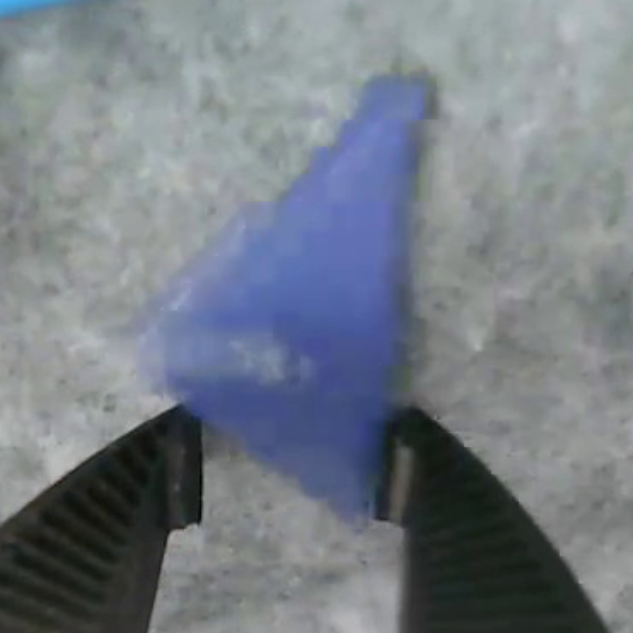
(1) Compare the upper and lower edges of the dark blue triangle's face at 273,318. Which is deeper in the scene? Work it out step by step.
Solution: Normal (right, down, forward): (0.00, 0.40, -0.92)
Result: lower
